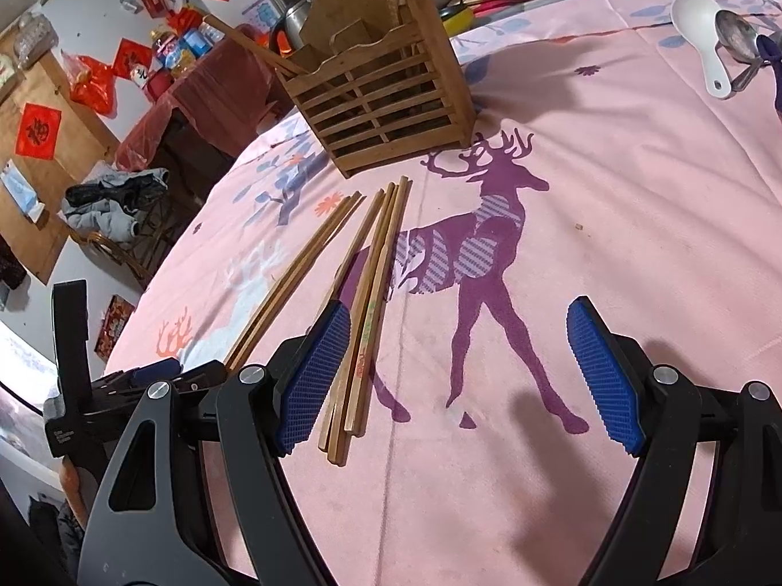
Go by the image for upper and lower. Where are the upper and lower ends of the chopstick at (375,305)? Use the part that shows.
(406,176) and (350,434)
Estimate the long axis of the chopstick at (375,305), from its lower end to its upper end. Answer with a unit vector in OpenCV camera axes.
[0.17, -0.84, 0.52]
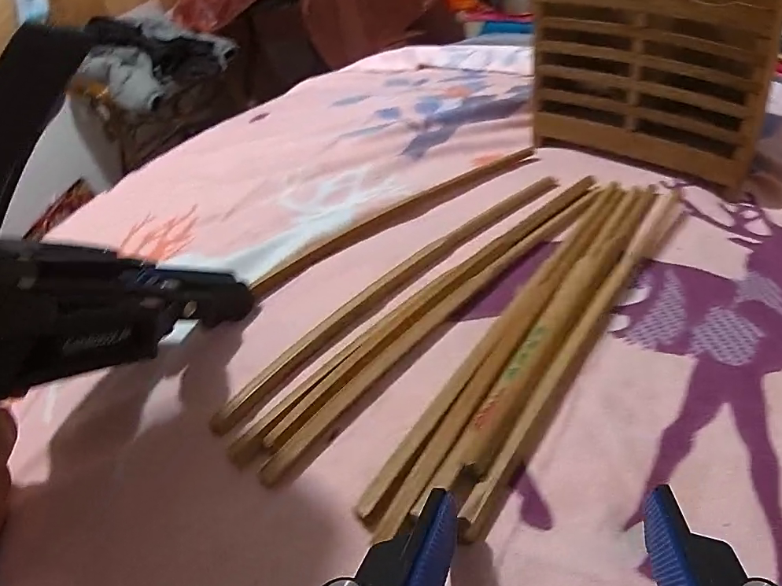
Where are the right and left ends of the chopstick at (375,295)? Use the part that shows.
(553,177) and (212,429)
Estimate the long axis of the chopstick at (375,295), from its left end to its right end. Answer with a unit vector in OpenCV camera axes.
[0.73, -0.52, 0.45]
